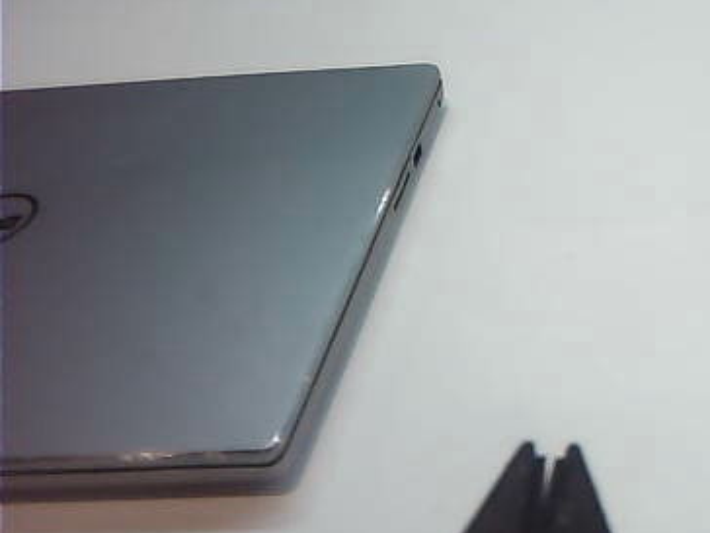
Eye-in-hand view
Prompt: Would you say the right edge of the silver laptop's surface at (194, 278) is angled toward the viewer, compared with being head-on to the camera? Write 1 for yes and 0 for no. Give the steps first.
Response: Normal (right, down, forward): [-0.25, -0.75, -0.61]
Result: 1

